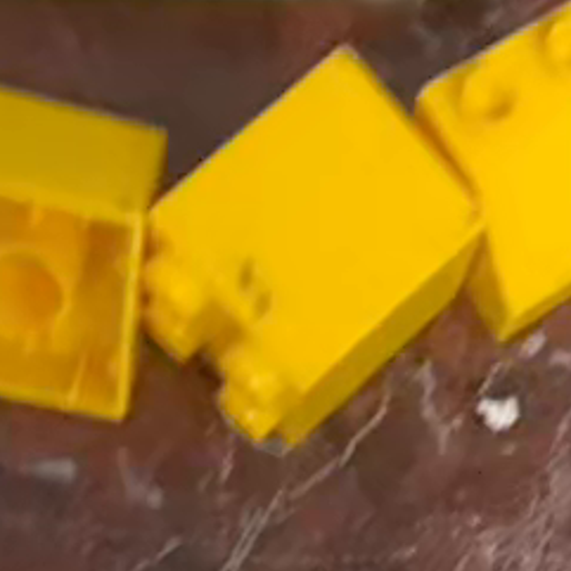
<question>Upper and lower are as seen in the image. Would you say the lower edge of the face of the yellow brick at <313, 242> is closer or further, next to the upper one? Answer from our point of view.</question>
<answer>closer</answer>
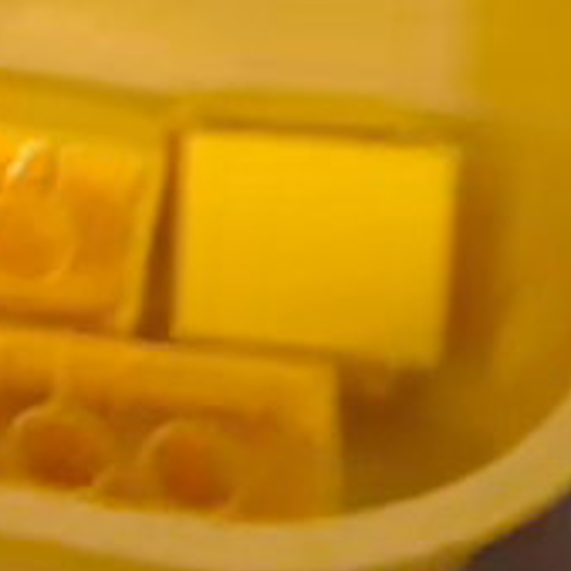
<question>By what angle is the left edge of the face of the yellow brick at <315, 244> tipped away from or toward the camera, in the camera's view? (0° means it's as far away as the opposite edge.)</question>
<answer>5° toward the camera</answer>
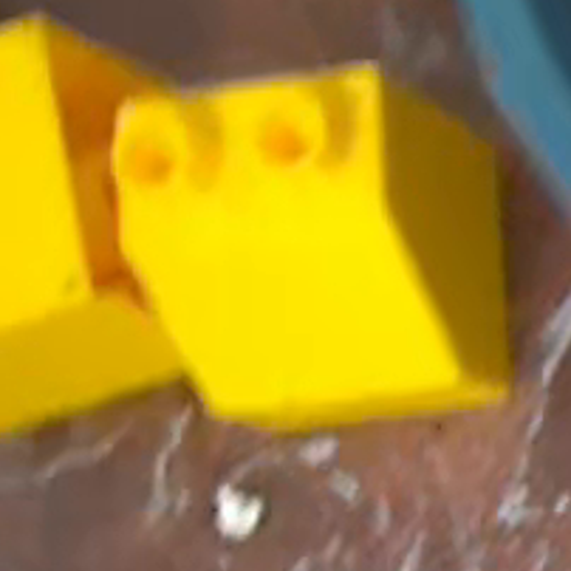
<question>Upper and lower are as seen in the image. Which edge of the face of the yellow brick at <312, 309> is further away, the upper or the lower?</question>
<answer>the lower edge</answer>
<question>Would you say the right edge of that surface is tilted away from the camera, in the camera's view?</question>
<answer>no</answer>
